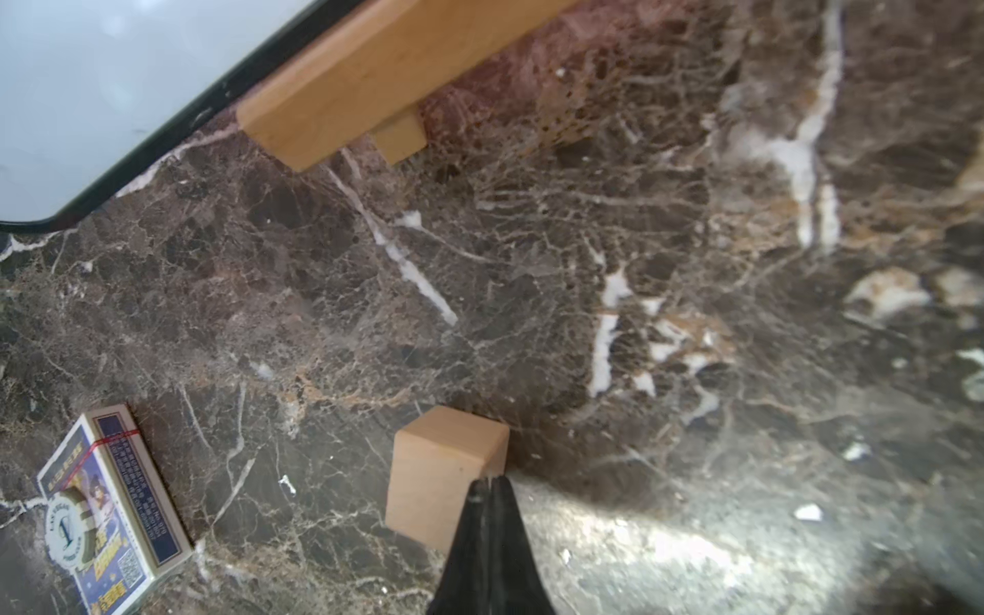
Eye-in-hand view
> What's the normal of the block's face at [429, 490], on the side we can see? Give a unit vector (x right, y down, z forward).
(-0.36, 0.01, -0.93)
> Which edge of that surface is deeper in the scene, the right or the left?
left
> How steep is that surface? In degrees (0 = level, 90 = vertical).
4 deg
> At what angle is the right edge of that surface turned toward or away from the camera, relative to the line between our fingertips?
23 deg toward
